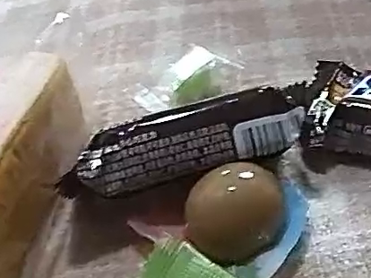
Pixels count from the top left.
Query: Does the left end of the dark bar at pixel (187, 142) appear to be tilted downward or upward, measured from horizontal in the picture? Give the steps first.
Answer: Ends: left (64, 179); right (313, 110)
Result: downward
